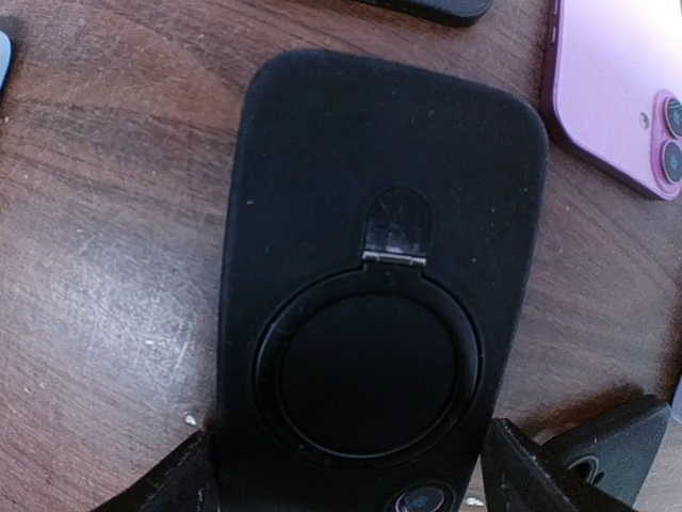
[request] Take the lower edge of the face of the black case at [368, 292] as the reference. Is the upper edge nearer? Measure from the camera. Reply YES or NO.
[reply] YES
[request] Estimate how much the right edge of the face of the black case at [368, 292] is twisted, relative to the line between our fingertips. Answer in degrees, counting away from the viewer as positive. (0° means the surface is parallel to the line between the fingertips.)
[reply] 7
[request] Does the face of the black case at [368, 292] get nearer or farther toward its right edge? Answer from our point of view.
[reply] farther
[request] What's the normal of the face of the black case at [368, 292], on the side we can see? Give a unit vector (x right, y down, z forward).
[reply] x=0.09, y=0.12, z=-0.99
